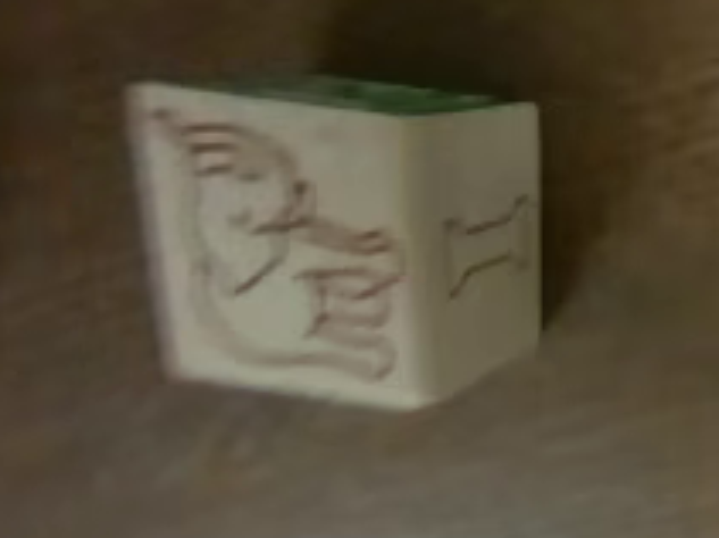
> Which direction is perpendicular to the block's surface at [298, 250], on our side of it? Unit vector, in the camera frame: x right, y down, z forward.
x=-0.51, y=0.22, z=-0.83
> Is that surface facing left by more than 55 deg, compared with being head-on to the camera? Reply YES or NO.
NO
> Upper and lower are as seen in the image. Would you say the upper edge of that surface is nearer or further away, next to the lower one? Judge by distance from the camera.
Nearer
